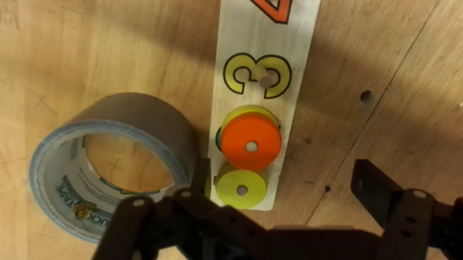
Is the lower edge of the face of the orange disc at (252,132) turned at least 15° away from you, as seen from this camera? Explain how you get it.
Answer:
Normal (right, down, forward): x=-0.05, y=0.40, z=-0.92
Result: Yes.
